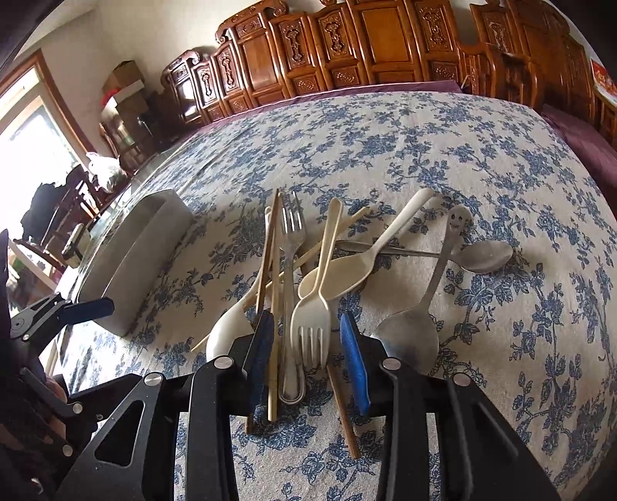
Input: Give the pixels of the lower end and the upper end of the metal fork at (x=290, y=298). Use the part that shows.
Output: (x=289, y=404) and (x=293, y=191)
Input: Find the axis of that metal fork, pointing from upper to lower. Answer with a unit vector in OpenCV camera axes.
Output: (0.03, 0.76, -0.65)
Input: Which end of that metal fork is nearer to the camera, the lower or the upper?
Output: The lower end.
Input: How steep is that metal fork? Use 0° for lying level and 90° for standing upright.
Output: 0°.
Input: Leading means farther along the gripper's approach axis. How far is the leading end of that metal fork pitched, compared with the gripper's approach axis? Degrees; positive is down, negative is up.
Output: -37
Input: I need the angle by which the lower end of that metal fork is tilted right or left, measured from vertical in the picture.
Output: 1° left.
